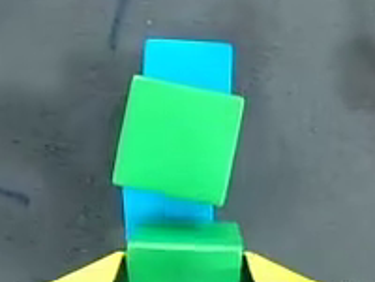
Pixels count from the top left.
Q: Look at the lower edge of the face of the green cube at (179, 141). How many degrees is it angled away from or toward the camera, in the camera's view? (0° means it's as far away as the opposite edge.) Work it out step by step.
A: Normal (right, down, forward): [0.03, 0.01, -1.00]
Result: Away by 1°.
